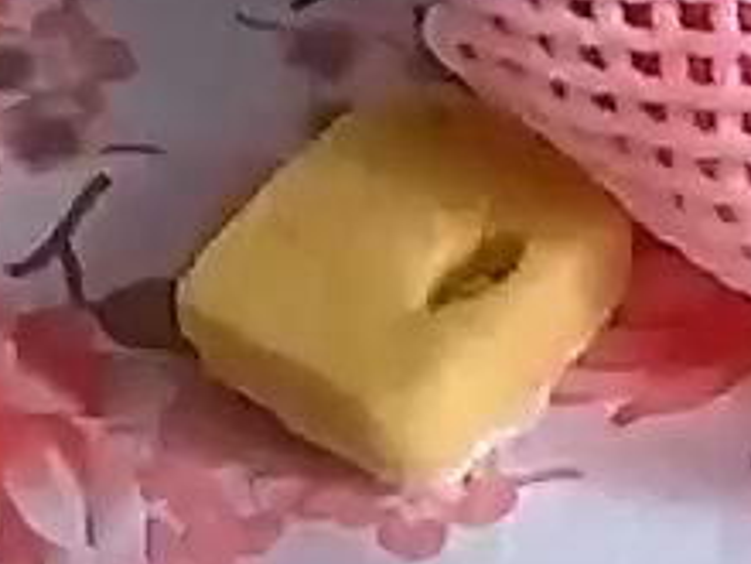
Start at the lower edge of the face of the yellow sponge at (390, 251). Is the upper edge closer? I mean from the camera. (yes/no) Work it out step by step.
Normal (right, down, forward): [-0.01, -0.62, -0.78]
Result: No
